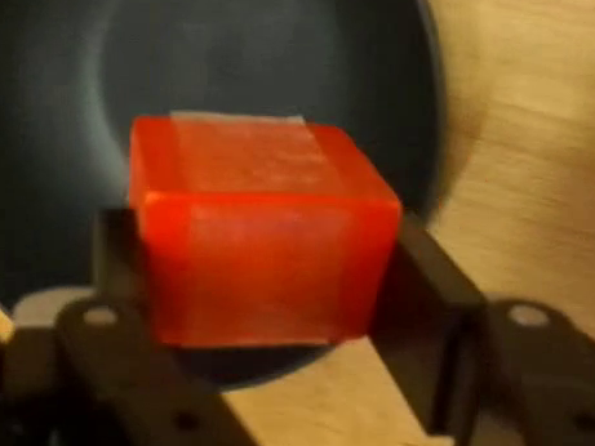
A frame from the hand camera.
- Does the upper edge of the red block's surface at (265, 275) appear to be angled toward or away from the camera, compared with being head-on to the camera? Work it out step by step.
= Normal (right, down, forward): (0.29, 0.41, -0.87)
Result: toward
